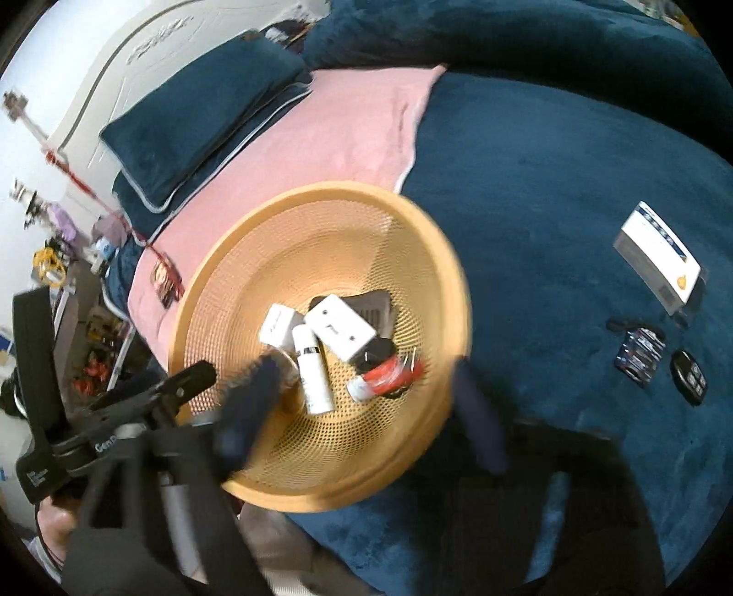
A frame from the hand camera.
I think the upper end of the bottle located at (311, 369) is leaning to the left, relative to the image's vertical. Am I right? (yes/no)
Yes.
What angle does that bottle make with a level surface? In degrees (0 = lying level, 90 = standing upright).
3 degrees.
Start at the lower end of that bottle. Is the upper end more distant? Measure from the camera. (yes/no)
Yes.
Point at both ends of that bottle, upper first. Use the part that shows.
(301, 324) and (323, 413)
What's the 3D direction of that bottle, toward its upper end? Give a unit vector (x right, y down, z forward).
(-0.29, -0.84, 0.46)
